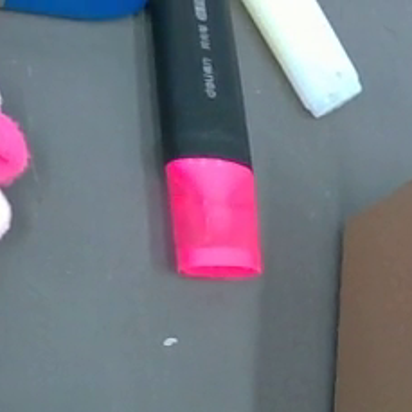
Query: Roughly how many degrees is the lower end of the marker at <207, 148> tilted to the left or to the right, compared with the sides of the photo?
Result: right by 7°
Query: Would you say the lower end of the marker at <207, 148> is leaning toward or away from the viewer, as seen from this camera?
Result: toward
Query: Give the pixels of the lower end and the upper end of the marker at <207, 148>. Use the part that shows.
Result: <222, 278> and <189, 0>
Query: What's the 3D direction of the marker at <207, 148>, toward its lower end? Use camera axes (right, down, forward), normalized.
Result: (0.08, 0.93, -0.36)
